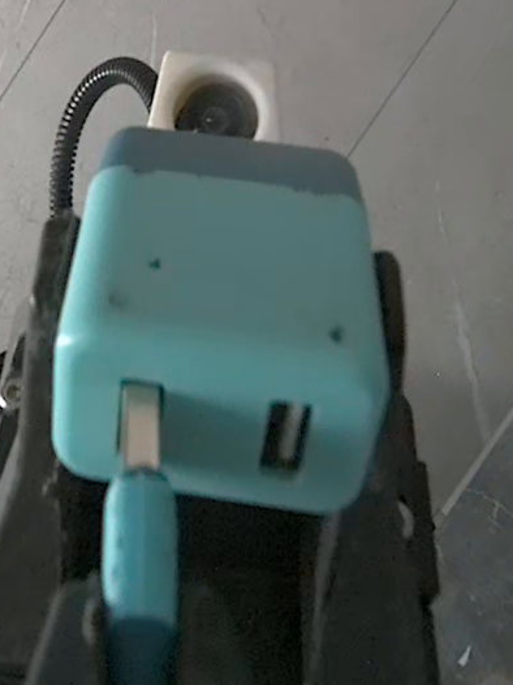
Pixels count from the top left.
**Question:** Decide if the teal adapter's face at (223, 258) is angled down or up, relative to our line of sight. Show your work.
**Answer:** Normal (right, down, forward): (0.15, -0.62, -0.77)
Result: Up.

